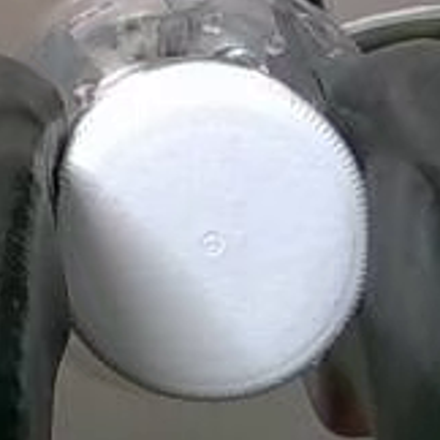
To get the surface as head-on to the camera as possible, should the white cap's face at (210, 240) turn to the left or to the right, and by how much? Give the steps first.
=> Normal (right, down, forward): x=0.01, y=0.25, z=-0.97
Result: 0°
